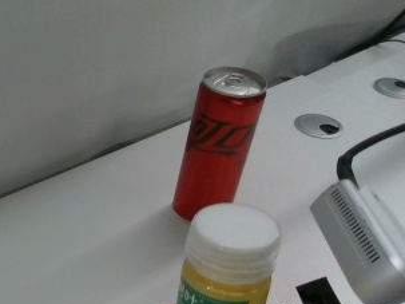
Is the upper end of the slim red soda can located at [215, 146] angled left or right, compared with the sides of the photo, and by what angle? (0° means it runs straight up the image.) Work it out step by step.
Ends: upper [236, 67]; lower [195, 220]
Result: right by 15 degrees
